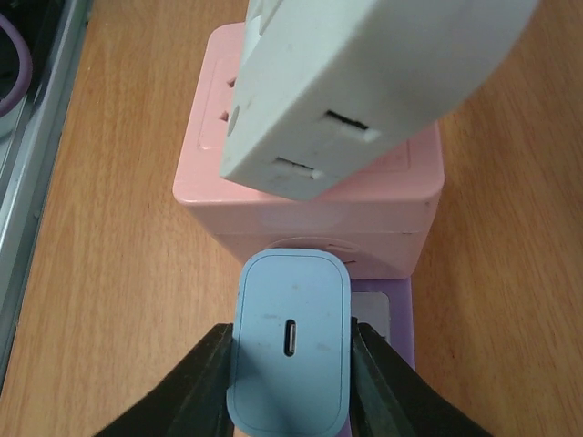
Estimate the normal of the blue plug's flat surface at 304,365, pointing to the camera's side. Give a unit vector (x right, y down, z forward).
x=-0.15, y=-0.35, z=-0.92
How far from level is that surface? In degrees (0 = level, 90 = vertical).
4 degrees
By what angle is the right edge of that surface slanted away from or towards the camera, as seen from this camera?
towards the camera by 7 degrees
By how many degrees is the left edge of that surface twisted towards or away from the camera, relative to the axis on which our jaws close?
away from the camera by 8 degrees
